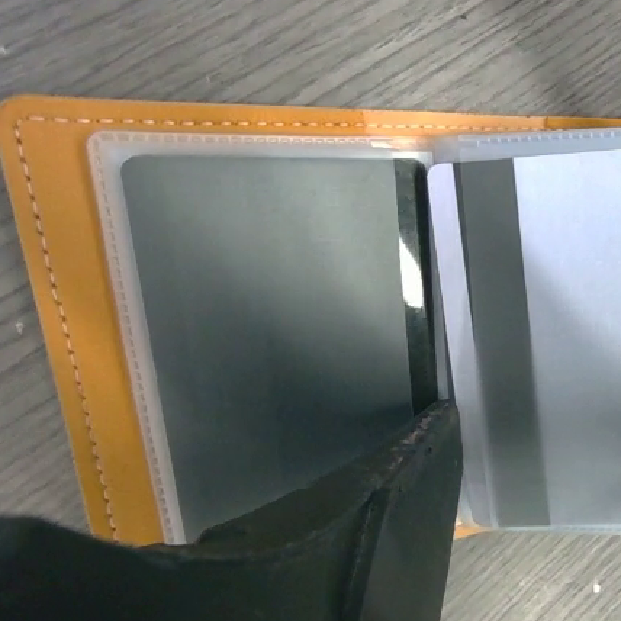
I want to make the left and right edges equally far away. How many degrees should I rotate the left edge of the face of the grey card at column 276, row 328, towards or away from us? turn it 2° away from us
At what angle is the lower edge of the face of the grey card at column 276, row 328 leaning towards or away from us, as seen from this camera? 9° away
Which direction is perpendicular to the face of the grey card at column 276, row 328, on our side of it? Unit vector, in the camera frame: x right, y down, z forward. x=0.08, y=0.13, z=-0.99
